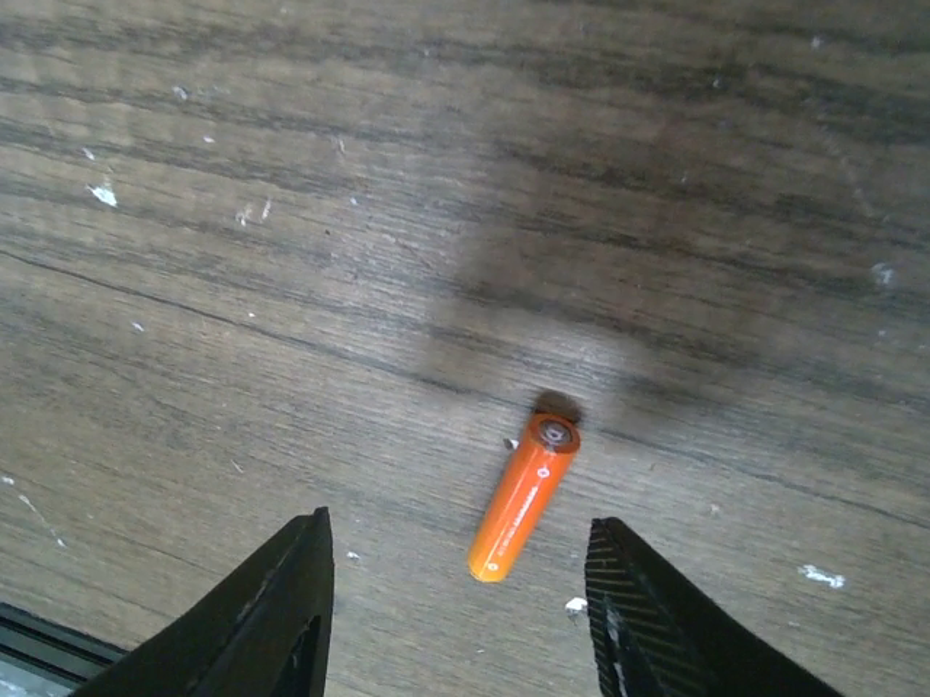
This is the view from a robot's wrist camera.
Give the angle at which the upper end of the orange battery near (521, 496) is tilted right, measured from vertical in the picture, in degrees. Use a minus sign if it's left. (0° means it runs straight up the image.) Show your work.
Ends: upper (561, 417); lower (480, 580)
Result: 26
